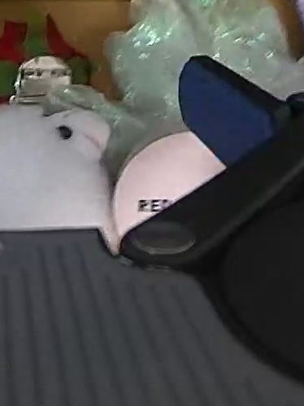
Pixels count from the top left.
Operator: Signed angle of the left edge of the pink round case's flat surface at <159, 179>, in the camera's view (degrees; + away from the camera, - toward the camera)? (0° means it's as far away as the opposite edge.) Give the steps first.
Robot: Normal (right, down, forward): [0.05, 0.14, -0.99]
Result: -4
